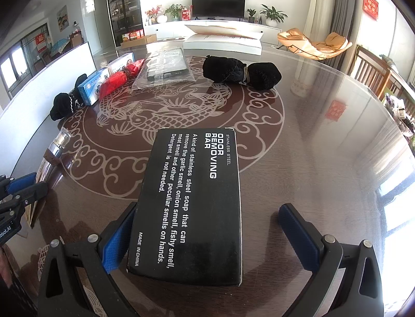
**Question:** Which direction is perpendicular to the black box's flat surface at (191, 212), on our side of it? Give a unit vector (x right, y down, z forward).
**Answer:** (0.00, -0.59, -0.81)

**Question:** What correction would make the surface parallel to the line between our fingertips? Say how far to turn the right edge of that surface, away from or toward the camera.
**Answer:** Turn it 1° toward the camera.

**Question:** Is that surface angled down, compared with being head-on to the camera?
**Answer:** No.

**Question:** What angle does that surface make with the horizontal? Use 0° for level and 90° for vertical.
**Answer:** 1°.

